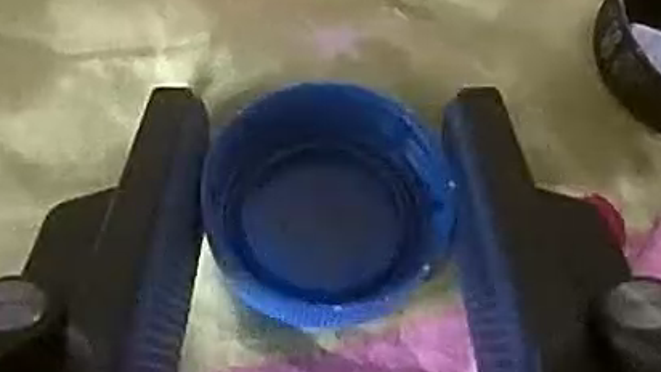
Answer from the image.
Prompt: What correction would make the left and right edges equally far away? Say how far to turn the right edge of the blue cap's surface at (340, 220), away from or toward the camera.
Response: turn it 1 degree toward the camera

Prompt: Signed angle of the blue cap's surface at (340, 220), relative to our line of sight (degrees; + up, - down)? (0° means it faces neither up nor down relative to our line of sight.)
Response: 2

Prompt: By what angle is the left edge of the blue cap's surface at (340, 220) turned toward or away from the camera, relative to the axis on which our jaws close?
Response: 1 degree away

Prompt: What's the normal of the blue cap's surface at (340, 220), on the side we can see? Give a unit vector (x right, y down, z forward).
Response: x=0.00, y=-0.06, z=-1.00

